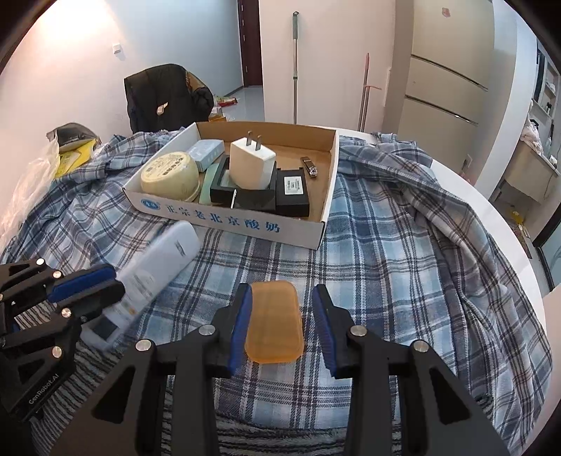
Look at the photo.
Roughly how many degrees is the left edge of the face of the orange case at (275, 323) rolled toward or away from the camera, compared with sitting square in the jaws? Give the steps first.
Normal (right, down, forward): (-0.06, -0.63, -0.77)
Line between the fingertips: (1.00, 0.00, 0.01)
Result: 4° away from the camera
